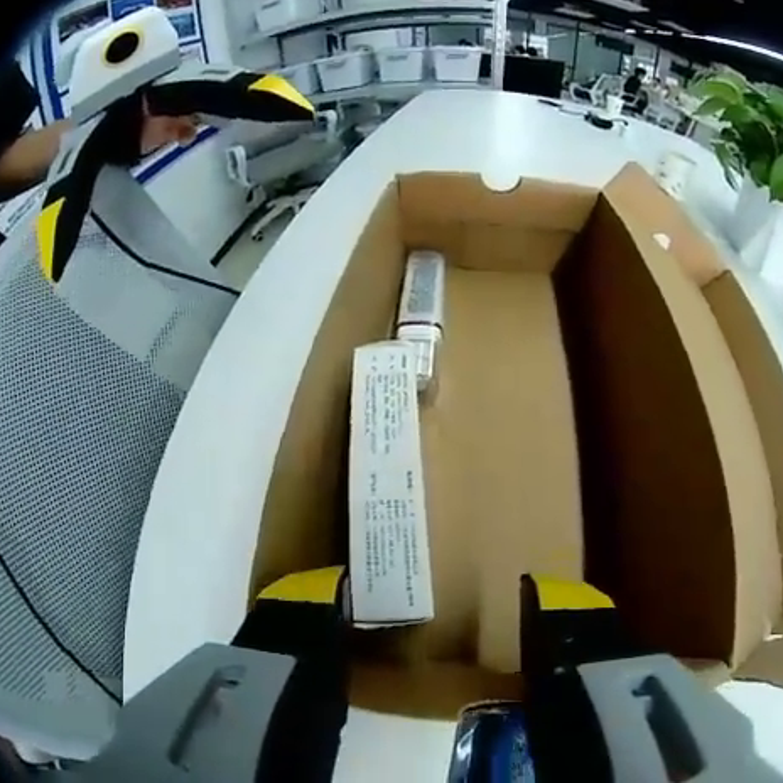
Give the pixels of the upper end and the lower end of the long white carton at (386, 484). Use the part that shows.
(384, 341) and (393, 626)

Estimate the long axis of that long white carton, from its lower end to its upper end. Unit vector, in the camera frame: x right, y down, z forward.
[-0.02, -0.80, 0.60]

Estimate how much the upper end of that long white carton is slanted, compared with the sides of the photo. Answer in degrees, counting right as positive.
-2

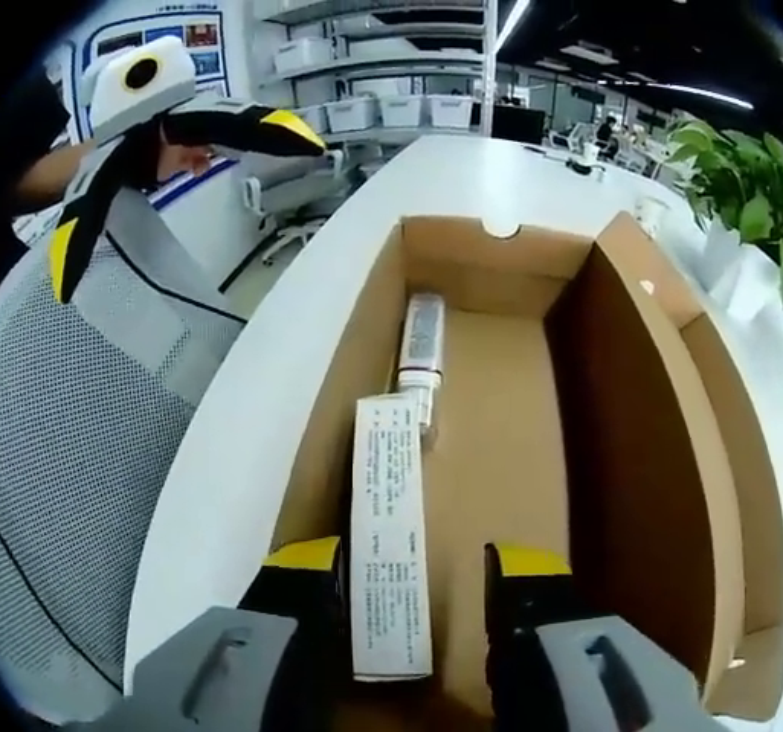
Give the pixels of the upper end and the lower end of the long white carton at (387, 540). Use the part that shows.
(387, 395) and (392, 681)

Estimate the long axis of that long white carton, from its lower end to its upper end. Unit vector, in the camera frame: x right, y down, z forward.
[0.00, -0.66, 0.75]

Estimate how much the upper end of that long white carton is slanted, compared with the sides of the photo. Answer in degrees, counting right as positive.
-1

